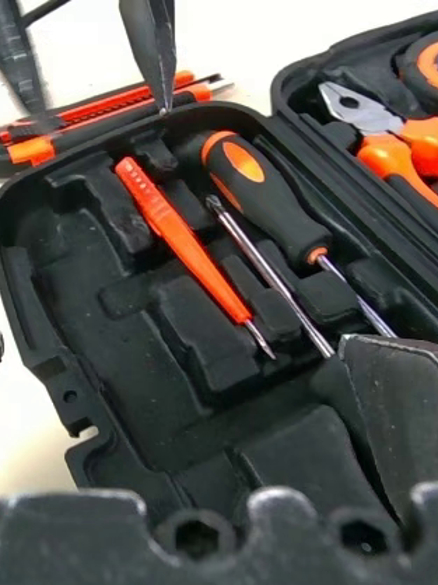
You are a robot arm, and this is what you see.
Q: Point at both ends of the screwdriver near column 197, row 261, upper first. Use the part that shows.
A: column 119, row 162 and column 274, row 359
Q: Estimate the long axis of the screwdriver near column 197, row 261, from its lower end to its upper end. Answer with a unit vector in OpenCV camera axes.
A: [-0.53, -0.69, 0.49]
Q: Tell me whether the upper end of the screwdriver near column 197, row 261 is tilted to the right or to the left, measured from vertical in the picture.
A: Left
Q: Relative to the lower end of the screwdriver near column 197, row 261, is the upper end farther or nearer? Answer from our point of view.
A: Farther
